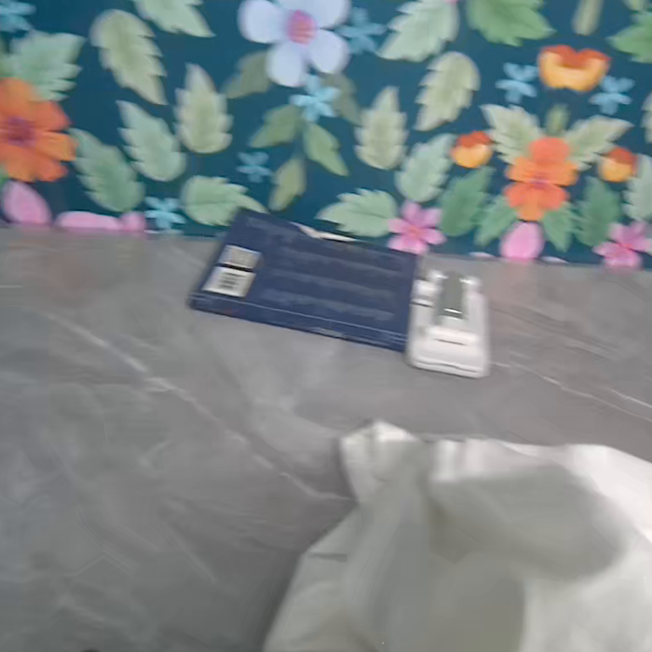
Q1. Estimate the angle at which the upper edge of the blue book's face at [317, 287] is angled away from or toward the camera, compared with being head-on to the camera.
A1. 52° away

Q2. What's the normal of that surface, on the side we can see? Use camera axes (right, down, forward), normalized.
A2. x=0.05, y=-0.75, z=-0.66

